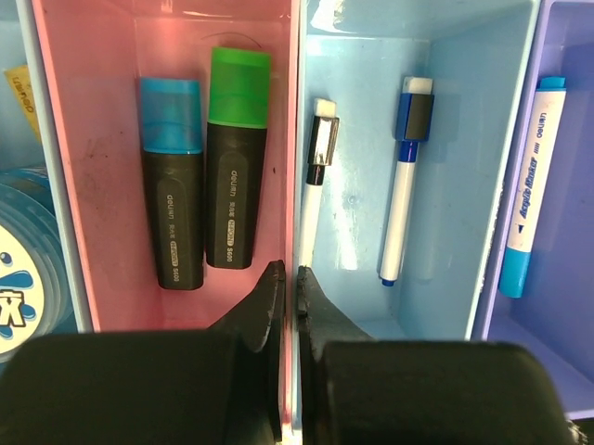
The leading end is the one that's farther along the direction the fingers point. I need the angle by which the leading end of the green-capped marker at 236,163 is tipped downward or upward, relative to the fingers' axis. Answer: 63 deg upward
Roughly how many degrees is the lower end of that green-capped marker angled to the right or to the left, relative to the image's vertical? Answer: 4 deg to the left
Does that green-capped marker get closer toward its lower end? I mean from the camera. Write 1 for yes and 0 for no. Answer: 0
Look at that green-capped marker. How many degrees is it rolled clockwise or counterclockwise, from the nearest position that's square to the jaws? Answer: 7 deg clockwise
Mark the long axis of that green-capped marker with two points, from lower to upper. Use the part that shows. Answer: 229,268 and 244,50
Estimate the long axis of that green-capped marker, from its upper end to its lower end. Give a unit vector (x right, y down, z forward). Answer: x=-0.13, y=0.92, z=0.37
